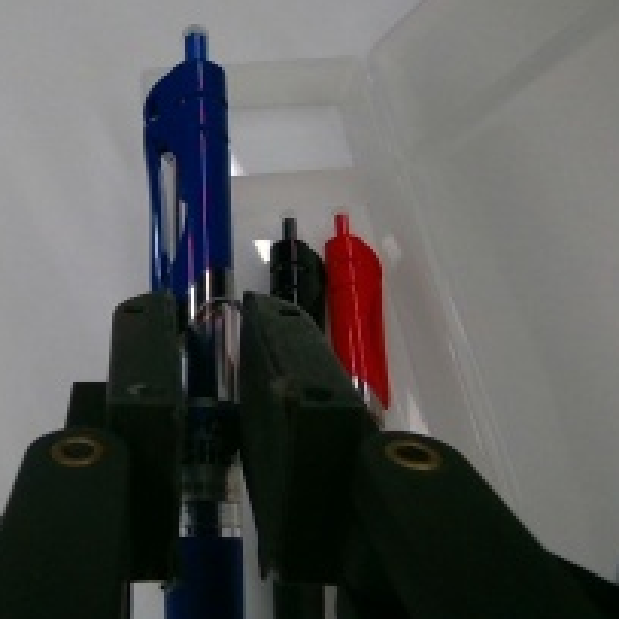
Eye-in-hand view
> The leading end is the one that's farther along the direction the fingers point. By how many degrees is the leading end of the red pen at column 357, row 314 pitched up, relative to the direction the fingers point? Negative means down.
50
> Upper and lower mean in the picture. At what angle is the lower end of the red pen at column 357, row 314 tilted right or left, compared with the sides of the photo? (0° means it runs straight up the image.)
9° right
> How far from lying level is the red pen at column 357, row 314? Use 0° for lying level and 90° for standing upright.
2°
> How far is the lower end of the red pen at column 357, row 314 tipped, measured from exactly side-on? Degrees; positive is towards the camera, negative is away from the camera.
19
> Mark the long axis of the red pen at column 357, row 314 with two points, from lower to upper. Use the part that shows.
column 373, row 417 and column 342, row 213
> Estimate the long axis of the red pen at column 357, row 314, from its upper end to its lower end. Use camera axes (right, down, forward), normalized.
[0.11, 0.94, -0.33]
